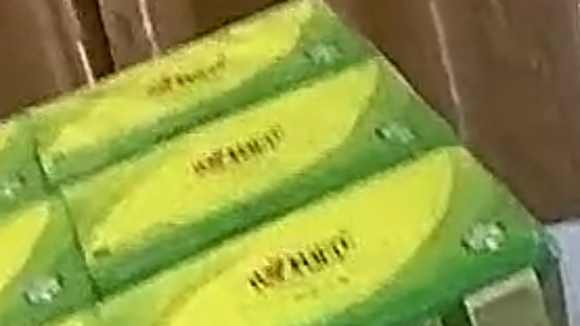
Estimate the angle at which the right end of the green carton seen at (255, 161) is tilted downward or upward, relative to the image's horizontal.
up by 25°
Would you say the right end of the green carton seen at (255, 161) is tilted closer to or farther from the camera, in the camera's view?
farther
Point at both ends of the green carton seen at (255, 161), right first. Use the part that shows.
(435, 83) and (79, 245)
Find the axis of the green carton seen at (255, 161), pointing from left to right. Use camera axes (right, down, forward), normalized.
x=0.91, y=-0.37, z=0.18
